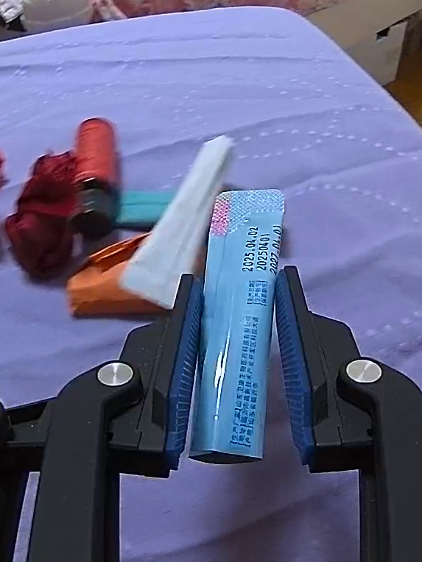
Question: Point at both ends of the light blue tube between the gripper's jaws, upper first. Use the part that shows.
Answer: x=251, y=187 and x=223, y=463

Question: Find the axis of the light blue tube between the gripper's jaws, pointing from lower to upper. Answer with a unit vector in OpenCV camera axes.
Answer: (0.13, -0.82, 0.56)

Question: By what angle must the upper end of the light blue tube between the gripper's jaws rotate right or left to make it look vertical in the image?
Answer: Turn it left by 6 deg.

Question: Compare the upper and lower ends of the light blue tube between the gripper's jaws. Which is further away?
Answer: Upper.

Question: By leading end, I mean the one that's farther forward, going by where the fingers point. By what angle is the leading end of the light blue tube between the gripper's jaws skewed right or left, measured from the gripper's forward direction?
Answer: Right by 6 deg.

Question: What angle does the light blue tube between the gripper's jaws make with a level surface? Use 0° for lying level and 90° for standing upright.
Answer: 1 deg.

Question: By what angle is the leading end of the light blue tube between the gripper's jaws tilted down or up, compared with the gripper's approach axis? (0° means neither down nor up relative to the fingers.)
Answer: Up by 27 deg.

